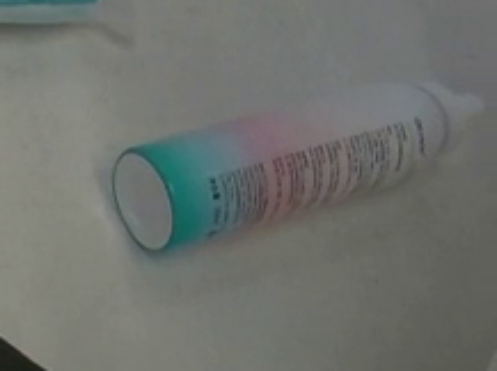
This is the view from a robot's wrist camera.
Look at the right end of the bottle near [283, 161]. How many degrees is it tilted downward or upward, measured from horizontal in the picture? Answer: 16° upward
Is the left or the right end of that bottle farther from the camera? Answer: the right end
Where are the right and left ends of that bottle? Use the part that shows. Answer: [482, 104] and [117, 209]
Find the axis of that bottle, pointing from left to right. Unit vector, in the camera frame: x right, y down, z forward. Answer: [0.79, -0.25, 0.56]
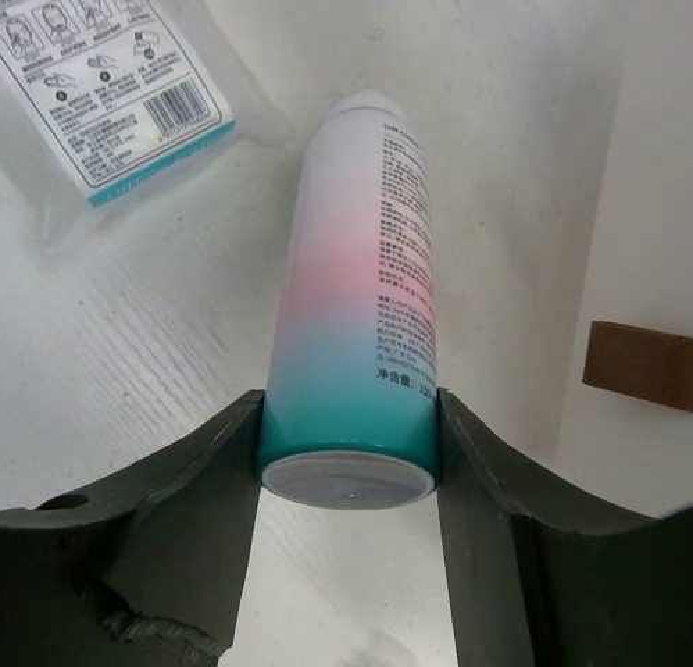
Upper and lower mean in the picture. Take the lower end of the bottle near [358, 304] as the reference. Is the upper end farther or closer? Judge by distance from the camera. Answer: farther
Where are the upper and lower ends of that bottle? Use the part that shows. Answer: [369, 90] and [348, 508]
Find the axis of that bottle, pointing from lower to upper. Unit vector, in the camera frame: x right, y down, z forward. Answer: [0.05, -0.83, 0.55]
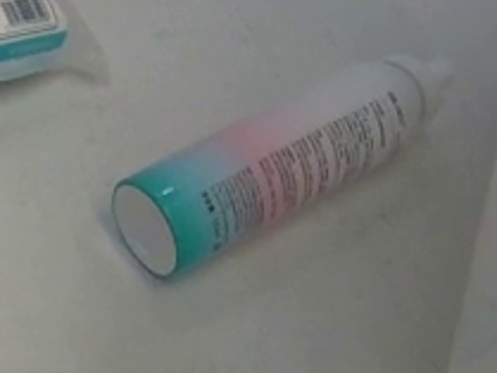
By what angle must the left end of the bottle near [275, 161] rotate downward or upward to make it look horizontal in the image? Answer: turn it 29° upward
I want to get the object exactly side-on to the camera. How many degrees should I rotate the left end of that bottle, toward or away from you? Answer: turn it 35° away from me
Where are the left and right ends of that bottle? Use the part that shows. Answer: [125, 243] and [449, 66]
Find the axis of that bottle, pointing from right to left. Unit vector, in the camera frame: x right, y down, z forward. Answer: [-0.74, 0.42, -0.53]
